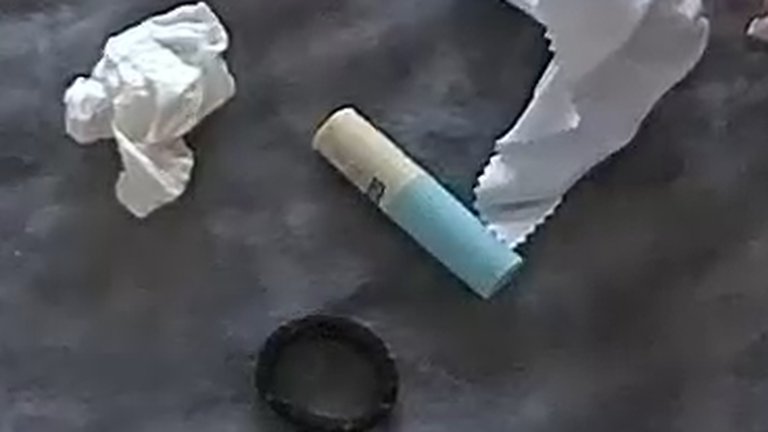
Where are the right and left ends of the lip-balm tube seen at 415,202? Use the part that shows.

509,282 and 323,120

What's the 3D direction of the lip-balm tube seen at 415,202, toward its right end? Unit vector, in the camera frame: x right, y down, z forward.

(0.72, 0.66, -0.20)

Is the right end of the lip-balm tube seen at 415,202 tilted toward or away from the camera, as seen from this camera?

toward

